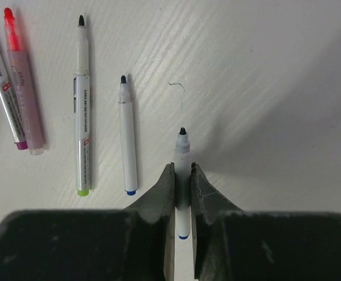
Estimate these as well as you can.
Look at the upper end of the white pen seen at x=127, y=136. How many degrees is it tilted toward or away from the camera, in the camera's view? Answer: toward by 22 deg
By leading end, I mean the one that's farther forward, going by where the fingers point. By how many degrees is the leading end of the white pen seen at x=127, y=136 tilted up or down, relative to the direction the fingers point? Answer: up by 61 deg
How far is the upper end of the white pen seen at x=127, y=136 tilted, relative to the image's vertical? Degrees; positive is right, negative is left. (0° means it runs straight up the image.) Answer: -4
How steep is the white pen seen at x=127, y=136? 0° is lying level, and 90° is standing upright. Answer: 1 deg
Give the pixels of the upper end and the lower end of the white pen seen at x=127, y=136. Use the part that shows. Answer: x=123, y=75 and x=131, y=195
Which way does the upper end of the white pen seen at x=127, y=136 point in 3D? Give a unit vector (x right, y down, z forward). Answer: (0.00, -0.93, -0.38)
